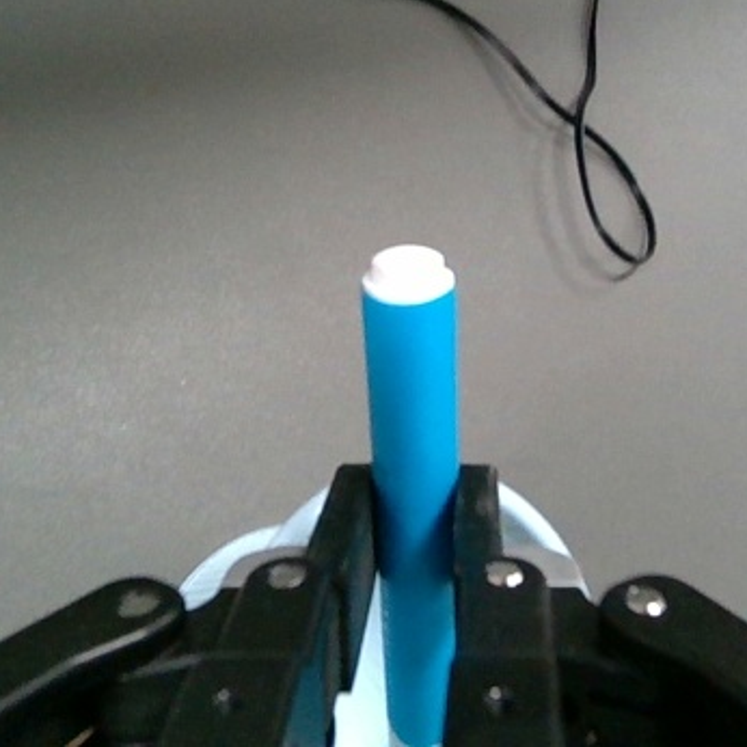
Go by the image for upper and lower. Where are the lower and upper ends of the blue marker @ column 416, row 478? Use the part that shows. column 418, row 746 and column 414, row 246
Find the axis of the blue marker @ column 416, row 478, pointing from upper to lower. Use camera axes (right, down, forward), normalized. [0.03, 0.86, 0.50]
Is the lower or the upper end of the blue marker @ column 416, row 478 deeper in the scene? the lower end
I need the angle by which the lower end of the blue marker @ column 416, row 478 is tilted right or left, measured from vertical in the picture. 1 degree right
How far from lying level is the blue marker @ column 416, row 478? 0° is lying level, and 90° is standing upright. 40 degrees
